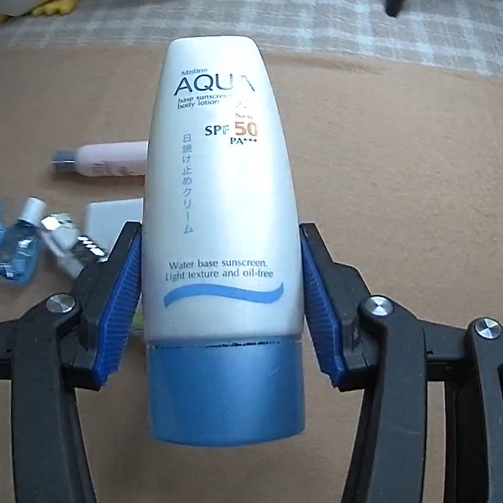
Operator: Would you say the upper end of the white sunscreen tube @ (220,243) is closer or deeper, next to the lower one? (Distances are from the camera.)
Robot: deeper
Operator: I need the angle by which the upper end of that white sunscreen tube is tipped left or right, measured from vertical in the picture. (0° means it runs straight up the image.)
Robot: 1 degree left
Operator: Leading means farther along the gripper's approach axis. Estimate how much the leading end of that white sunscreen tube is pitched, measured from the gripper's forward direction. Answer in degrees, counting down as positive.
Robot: -44
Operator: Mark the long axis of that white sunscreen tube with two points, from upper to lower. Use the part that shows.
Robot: (217,36) and (224,446)
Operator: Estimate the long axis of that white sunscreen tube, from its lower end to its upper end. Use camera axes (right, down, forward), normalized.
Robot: [-0.05, -0.97, 0.23]
